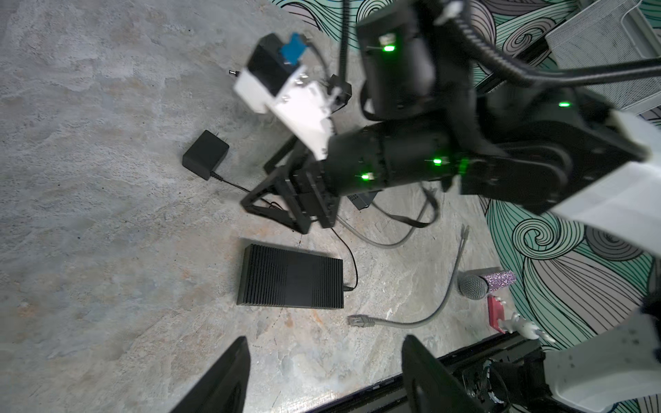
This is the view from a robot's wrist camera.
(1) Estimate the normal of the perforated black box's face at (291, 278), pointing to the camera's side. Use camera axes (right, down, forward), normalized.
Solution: [0.53, -0.37, -0.76]
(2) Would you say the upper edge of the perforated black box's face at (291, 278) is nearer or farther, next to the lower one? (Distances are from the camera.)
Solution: Farther.
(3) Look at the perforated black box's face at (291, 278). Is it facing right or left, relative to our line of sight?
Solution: Right.
